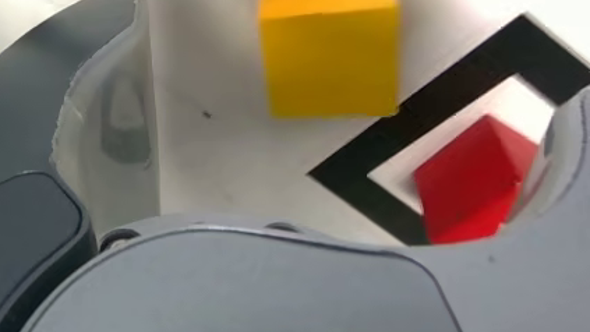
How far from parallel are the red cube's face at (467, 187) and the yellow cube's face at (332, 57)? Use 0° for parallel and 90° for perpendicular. 88°.
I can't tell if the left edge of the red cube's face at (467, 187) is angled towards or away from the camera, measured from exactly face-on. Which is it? Away from the camera.
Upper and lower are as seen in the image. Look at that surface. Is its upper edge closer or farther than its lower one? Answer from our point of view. Farther.
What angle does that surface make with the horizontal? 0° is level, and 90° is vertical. 88°.
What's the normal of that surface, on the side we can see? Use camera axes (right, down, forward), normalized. [-0.80, -0.47, -0.36]
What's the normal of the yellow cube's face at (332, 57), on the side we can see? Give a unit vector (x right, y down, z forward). [-0.01, 0.65, -0.76]
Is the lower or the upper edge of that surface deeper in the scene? The lower edge.
